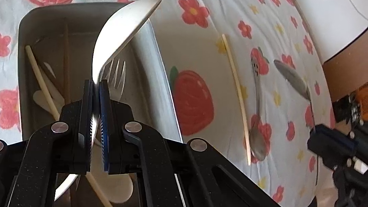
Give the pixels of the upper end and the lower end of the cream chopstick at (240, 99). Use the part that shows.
(223, 33) and (249, 165)
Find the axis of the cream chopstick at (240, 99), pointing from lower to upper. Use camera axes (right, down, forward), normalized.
[-0.18, -0.97, 0.14]
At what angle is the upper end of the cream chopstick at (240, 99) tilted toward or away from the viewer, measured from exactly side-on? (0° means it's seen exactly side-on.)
6° away from the viewer
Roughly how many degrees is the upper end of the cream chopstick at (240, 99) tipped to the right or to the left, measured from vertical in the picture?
11° to the left
